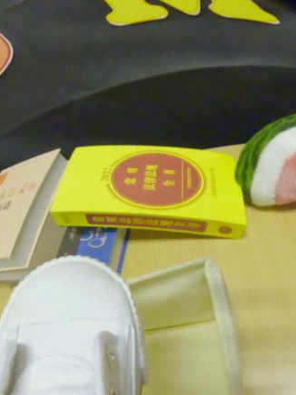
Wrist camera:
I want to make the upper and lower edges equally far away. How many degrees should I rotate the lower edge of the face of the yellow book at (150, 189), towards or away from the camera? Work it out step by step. Normal (right, down, forward): (-0.02, -0.66, -0.75)
Result: turn it away from the camera by 43°
